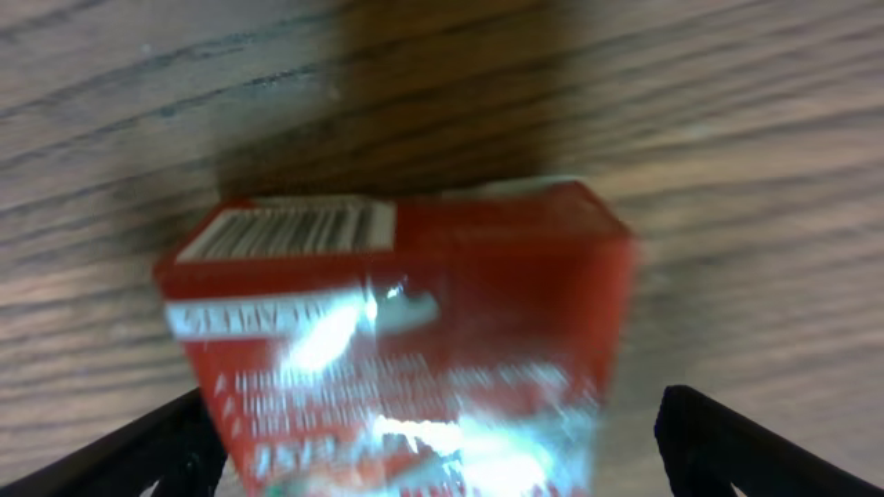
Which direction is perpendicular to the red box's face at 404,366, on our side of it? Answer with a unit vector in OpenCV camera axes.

(0.06, 0.40, -0.91)

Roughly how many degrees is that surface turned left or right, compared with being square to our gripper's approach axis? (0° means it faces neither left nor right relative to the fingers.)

right by 4 deg

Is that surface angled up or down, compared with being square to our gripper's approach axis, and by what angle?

up by 1 deg

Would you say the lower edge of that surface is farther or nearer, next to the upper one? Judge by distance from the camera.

farther

